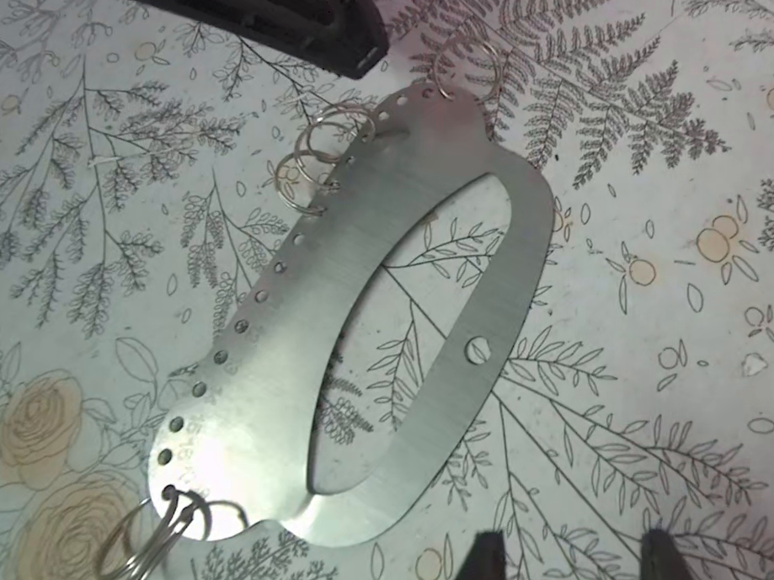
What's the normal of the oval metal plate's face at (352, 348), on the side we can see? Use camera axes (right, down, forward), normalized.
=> [-0.34, -0.37, -0.87]
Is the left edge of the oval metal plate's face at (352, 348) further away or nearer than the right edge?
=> Further away.
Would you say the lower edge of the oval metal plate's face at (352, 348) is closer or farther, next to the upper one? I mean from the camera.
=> Closer.
